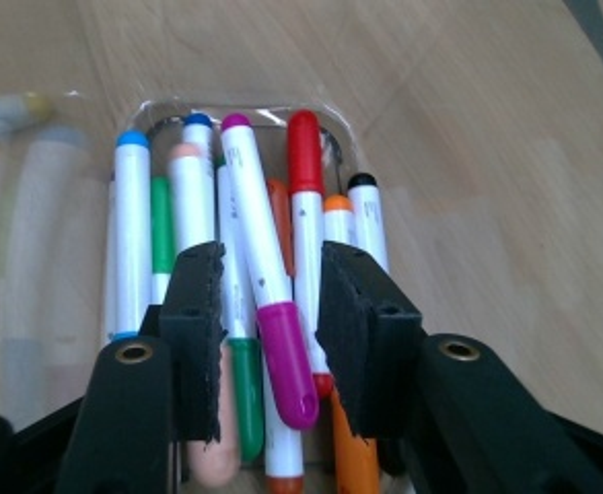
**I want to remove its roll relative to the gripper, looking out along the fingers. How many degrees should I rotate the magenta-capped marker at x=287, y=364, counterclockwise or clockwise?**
turn it clockwise by 15°

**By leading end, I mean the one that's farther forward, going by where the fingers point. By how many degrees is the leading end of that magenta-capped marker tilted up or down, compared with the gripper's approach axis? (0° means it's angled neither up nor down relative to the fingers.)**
up by 55°

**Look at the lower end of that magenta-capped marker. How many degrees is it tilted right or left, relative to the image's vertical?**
right by 14°

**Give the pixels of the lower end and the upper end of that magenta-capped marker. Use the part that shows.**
x=303, y=429 and x=272, y=304

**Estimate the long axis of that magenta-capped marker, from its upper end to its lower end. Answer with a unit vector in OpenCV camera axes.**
(0.25, 0.93, -0.26)

